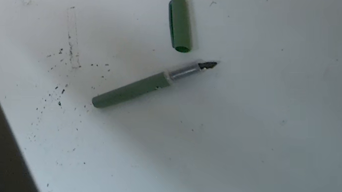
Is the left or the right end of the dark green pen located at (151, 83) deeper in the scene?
the left end
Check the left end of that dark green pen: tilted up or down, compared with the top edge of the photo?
down
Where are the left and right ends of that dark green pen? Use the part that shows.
(93, 104) and (215, 60)
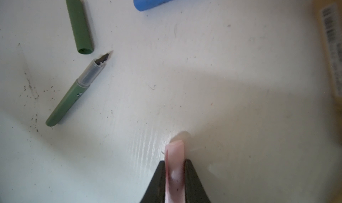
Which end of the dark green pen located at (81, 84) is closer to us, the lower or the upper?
the upper end
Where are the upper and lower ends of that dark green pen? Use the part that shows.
(109, 51) and (46, 125)
